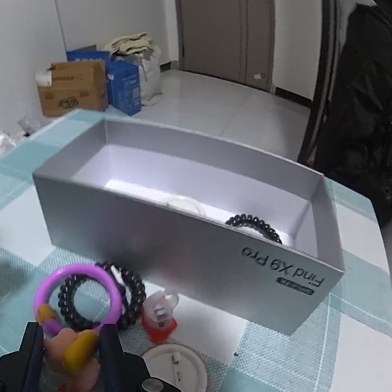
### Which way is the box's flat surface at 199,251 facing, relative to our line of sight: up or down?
Down.

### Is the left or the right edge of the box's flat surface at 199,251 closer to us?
Right.

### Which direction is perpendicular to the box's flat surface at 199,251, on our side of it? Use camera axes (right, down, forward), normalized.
x=-0.25, y=0.52, z=-0.82

